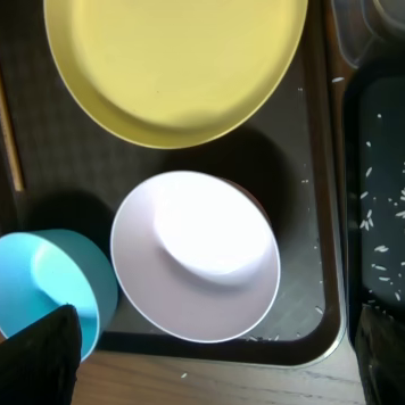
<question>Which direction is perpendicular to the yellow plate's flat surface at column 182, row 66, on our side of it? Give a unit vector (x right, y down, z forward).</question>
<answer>[-0.35, 0.23, -0.91]</answer>
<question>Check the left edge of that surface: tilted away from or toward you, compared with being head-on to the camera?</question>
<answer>away from me</answer>
